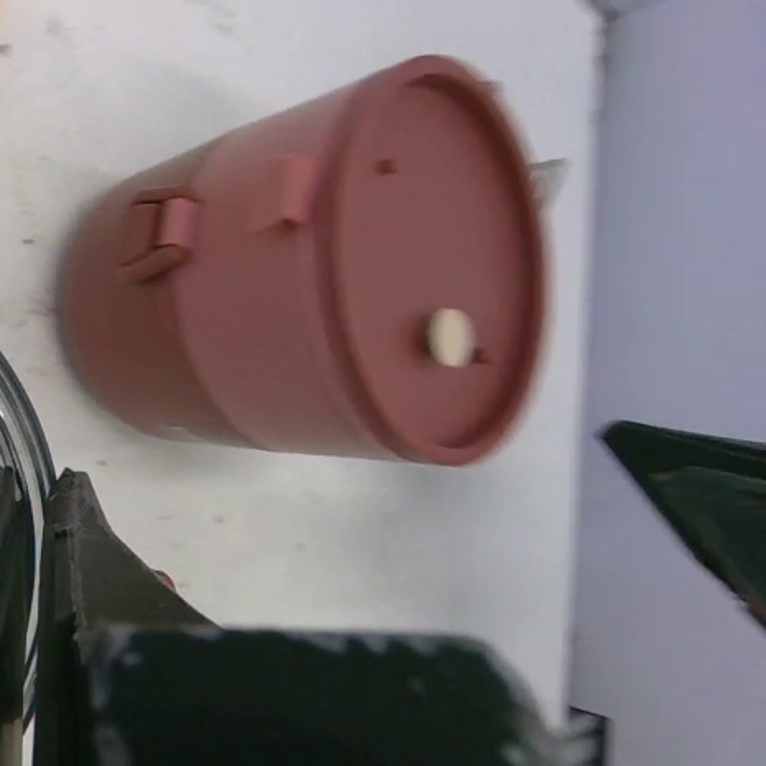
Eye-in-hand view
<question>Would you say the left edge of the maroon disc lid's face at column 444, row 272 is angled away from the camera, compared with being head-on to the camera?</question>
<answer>no</answer>
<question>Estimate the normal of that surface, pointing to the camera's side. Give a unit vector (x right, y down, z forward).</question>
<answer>[0.84, -0.02, -0.54]</answer>
